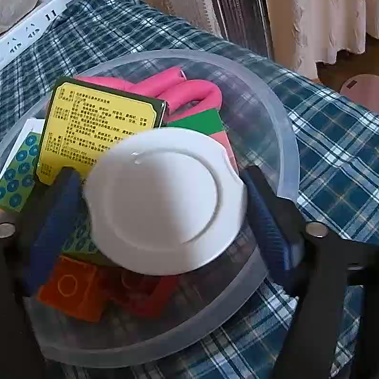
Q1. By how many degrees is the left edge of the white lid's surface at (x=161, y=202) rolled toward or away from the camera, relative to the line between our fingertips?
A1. 4° away from the camera

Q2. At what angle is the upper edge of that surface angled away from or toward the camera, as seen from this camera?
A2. 13° away from the camera

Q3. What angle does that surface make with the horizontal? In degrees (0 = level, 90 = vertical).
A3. 21°

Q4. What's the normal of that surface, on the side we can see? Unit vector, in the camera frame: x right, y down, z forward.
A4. [0.01, -0.27, -0.96]

